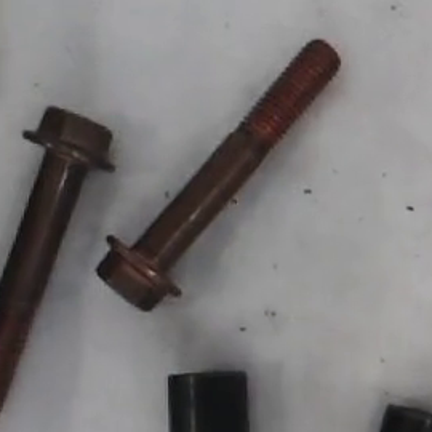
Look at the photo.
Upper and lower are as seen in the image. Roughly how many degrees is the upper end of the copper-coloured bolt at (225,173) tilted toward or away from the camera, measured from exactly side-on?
6 degrees away
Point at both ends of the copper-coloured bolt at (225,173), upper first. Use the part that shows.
(332,48) and (120,294)
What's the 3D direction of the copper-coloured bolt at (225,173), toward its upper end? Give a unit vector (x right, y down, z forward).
x=0.65, y=-0.75, z=0.06
